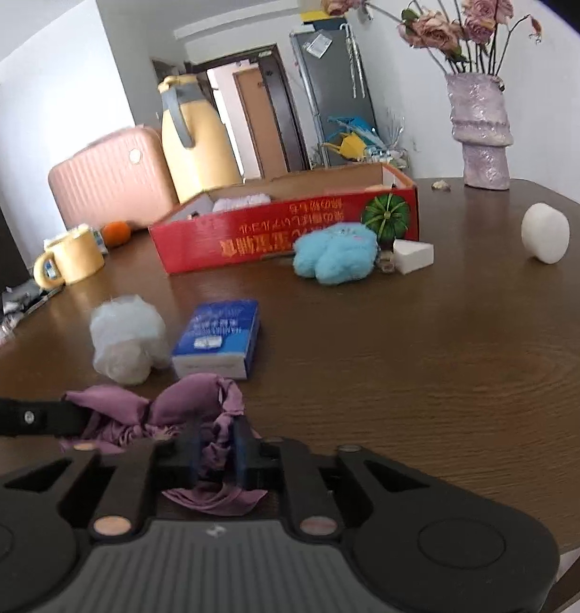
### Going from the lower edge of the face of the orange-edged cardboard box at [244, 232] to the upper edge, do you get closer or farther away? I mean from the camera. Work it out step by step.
Normal (right, down, forward): x=-0.09, y=0.56, z=-0.83
Result: closer

